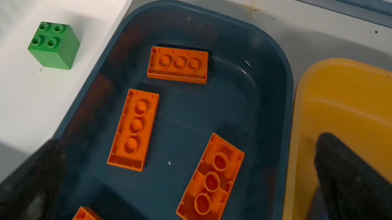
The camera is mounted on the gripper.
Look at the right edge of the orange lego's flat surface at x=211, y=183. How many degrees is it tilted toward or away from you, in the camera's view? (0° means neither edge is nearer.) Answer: Away from me by 5 degrees.
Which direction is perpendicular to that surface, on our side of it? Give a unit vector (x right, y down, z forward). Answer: [0.04, -0.31, -0.95]
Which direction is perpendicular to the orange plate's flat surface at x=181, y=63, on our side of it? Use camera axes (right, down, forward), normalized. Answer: [0.04, -0.17, -0.99]
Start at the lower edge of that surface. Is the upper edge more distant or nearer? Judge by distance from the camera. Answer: More distant.
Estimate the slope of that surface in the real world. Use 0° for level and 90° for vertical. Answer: 8 degrees.
